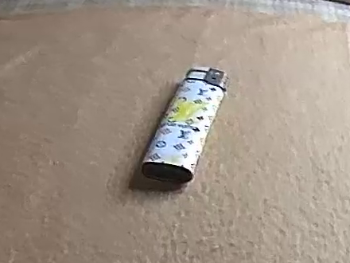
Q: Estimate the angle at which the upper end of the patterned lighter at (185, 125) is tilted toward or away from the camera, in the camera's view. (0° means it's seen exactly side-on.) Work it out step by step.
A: Ends: upper (213, 68); lower (159, 184)
Axis, lower to upper (right, down, forward): (0.26, -0.60, 0.76)
Result: 51° away.
